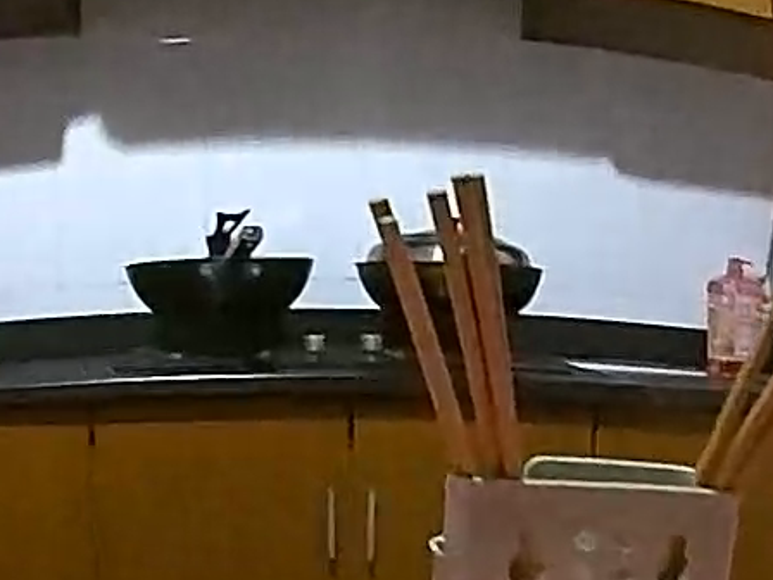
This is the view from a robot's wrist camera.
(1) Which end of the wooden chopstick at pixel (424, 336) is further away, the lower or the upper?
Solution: the lower end
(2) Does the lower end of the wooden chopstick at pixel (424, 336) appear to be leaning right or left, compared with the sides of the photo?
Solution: right
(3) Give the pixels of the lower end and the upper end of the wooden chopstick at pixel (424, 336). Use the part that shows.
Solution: (466, 474) and (378, 199)
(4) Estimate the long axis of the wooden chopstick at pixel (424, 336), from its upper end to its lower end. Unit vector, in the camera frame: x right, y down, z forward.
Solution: x=0.28, y=0.89, z=0.36
